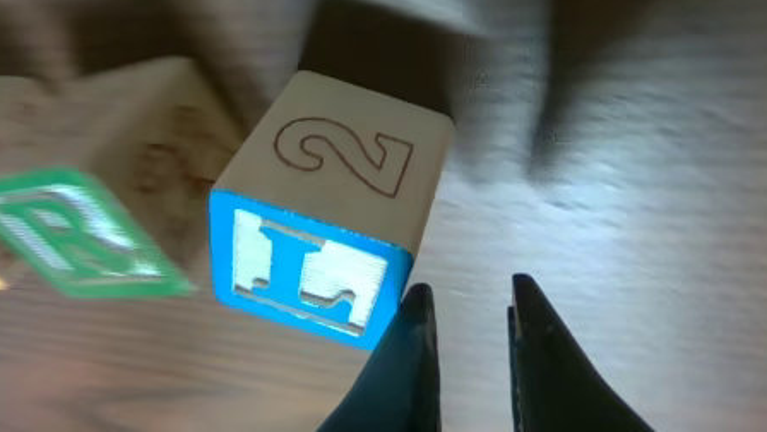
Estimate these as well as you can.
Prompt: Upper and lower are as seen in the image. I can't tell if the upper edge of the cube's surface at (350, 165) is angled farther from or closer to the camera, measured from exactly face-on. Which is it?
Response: Farther from the camera

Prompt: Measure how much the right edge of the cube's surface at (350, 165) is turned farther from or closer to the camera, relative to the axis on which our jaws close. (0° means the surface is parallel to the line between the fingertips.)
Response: Farther from the camera by 12 degrees

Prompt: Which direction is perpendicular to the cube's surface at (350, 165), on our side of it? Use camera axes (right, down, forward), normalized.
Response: [0.12, -0.54, -0.83]

